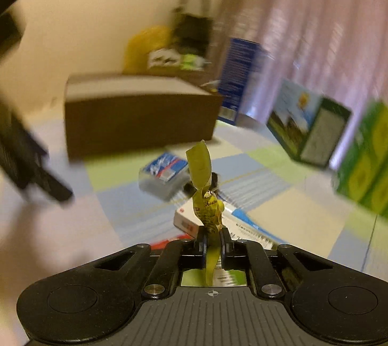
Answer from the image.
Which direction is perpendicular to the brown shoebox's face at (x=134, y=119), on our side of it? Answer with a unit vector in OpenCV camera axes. [0.55, 0.56, -0.62]
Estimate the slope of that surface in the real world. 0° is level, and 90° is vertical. 89 degrees.
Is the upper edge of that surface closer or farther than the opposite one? Closer.
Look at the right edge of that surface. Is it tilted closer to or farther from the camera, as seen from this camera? Farther.
